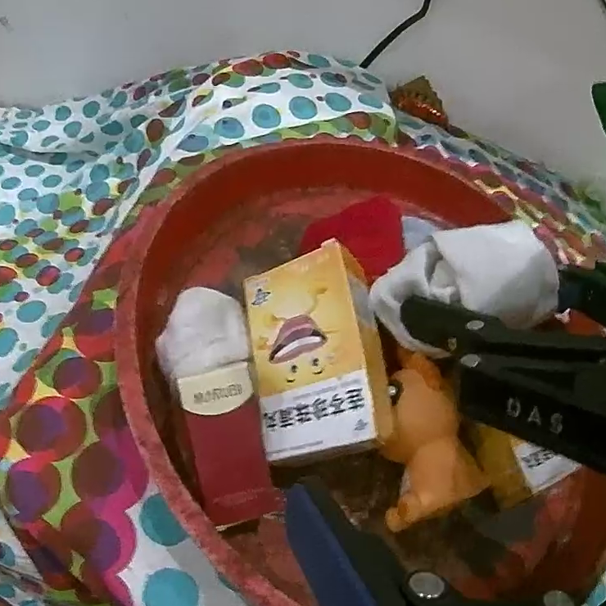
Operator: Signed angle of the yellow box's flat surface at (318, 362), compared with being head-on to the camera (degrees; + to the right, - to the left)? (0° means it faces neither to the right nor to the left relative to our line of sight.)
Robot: -25
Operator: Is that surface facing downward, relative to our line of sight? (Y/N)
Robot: N
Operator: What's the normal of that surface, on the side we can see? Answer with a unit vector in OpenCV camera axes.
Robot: (-0.44, -0.30, -0.85)
